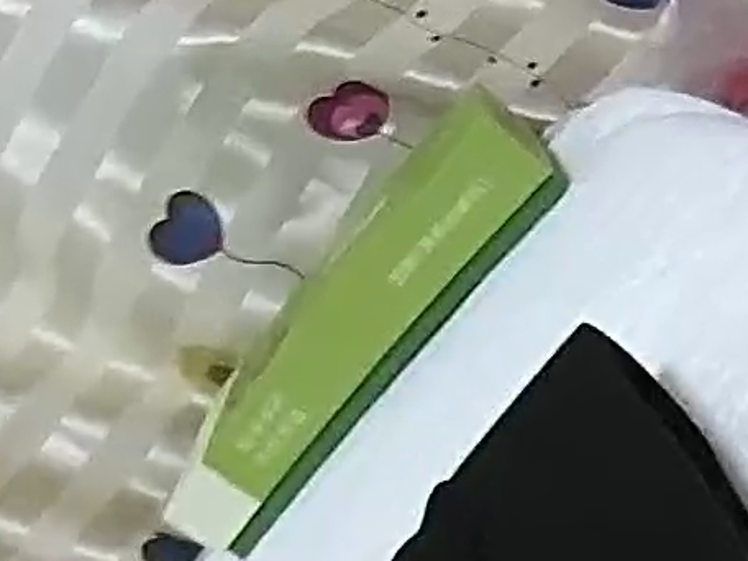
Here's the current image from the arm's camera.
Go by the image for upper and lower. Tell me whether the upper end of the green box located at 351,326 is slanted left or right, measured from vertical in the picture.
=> Right.
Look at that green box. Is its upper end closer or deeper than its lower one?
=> Closer.
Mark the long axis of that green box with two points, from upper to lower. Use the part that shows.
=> 524,122 and 195,544
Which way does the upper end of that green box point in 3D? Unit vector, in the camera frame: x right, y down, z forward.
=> x=0.61, y=-0.78, z=-0.18
